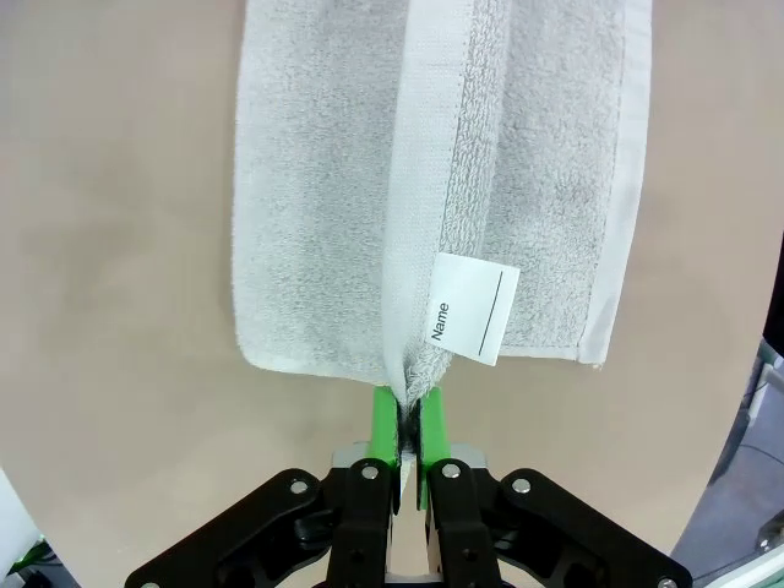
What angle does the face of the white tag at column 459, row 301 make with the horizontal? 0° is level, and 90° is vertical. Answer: 31 degrees
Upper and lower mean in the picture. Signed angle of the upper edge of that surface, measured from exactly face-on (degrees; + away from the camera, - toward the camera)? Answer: 7
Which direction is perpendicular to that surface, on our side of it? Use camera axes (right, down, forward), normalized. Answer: x=-0.21, y=-0.14, z=-0.97
